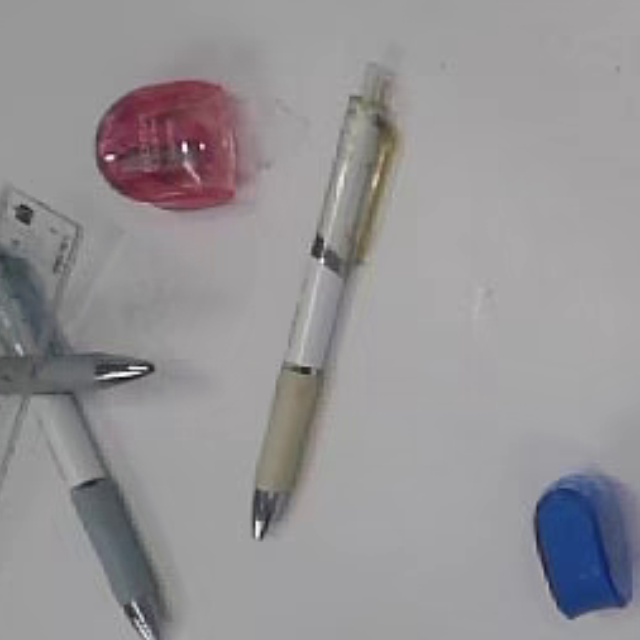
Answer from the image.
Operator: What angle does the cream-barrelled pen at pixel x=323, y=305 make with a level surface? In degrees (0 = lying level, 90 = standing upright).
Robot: 1°
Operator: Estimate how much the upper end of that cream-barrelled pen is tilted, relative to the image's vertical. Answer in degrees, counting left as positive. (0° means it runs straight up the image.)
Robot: -16
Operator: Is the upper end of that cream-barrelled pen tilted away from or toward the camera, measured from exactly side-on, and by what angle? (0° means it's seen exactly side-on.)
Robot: 1° toward
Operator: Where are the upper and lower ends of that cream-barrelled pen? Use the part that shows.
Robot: x=389, y=70 and x=256, y=537
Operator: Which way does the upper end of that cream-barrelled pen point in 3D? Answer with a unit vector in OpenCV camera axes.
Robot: x=0.28, y=-0.96, z=-0.03
